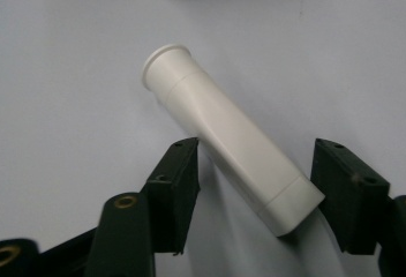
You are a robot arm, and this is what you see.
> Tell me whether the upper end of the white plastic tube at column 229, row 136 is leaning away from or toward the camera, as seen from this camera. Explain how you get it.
Ends: upper column 155, row 50; lower column 301, row 221
Axis, lower to upper (right, down, forward): [-0.60, -0.74, 0.30]
Result: Away.
